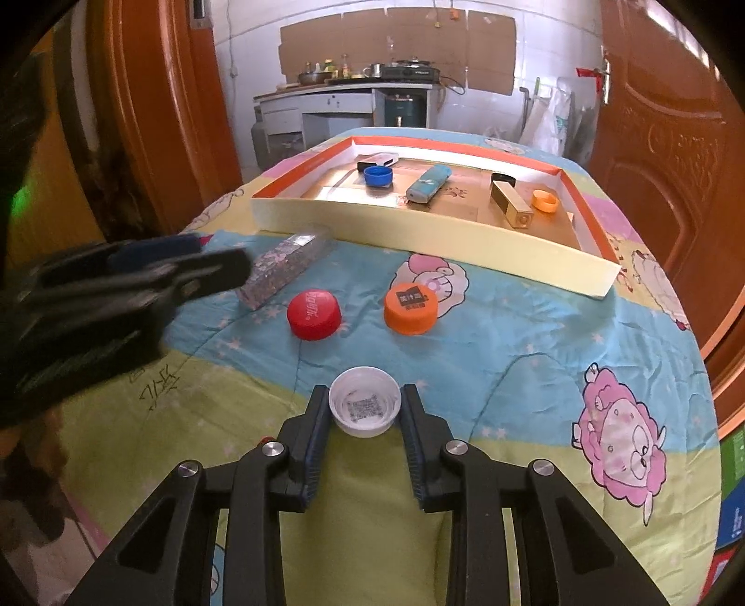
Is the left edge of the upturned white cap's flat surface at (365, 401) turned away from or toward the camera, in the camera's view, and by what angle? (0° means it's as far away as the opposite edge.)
away from the camera by 7 deg
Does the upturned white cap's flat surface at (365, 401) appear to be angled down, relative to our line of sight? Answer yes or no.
no
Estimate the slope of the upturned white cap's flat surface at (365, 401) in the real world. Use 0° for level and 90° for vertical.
13 deg
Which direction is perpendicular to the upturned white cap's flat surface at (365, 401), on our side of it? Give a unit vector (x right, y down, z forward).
[-0.10, -0.52, -0.85]
